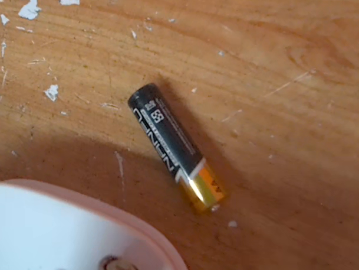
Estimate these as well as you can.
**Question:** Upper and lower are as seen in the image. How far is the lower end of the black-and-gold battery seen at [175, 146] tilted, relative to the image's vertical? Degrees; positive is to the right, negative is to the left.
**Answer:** 32

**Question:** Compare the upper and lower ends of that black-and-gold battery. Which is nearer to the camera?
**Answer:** the lower end

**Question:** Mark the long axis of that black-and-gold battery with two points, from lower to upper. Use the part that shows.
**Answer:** [214, 208] and [139, 89]

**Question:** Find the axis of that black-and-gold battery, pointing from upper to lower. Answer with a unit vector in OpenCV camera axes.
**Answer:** (0.55, 0.82, -0.18)

